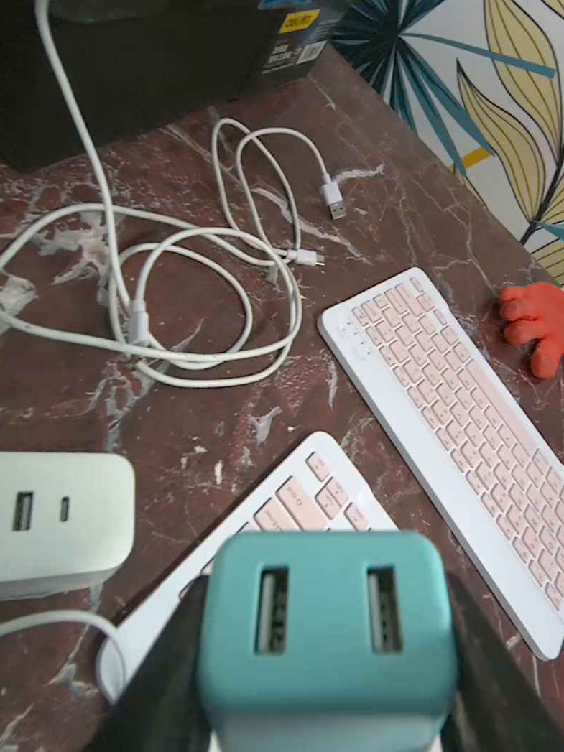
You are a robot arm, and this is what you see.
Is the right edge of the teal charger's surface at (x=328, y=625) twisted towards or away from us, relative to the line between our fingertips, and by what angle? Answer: away by 2 degrees
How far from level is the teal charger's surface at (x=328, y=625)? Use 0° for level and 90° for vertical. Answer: 32 degrees
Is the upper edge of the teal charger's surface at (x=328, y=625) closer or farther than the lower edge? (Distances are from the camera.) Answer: farther
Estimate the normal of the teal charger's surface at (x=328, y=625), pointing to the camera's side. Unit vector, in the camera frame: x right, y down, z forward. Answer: x=-0.03, y=-0.67, z=-0.74
